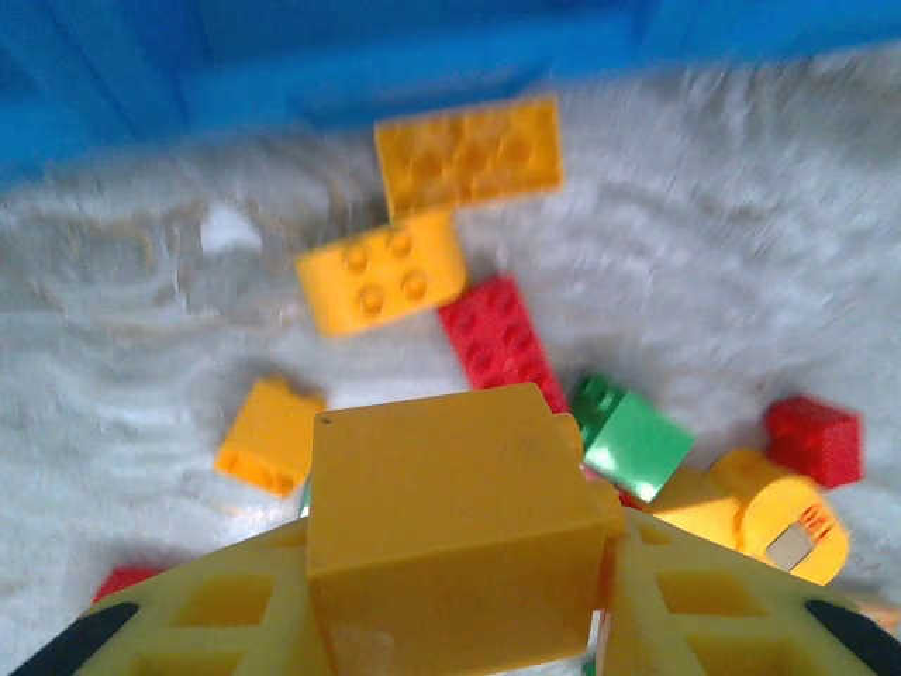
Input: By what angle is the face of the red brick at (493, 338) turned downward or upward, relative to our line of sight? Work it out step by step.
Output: Normal (right, down, forward): [0.13, 0.18, -0.97]
Result: downward by 11°
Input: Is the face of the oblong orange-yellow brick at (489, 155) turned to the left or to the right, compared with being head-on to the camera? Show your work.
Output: Normal (right, down, forward): [0.11, 0.22, -0.97]
Result: to the right
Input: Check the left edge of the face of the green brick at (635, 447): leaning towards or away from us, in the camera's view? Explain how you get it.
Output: Normal (right, down, forward): [0.16, 0.18, -0.97]
Result: towards us
